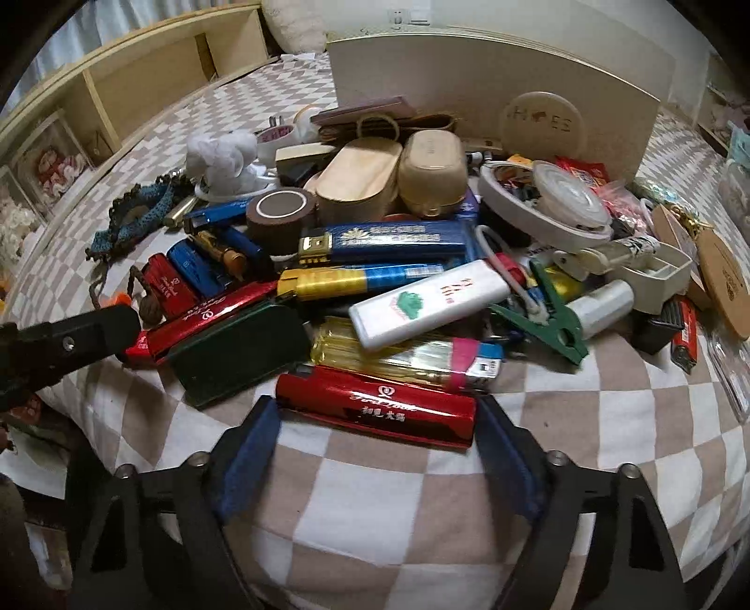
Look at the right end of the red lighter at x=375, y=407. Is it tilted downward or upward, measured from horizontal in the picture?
down

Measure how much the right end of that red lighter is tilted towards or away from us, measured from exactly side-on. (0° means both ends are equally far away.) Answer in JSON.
{"direction": "towards", "degrees": 8}

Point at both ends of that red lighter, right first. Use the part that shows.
x=475, y=425 and x=277, y=381

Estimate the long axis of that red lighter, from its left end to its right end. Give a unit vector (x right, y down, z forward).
x=0.97, y=0.17, z=-0.19

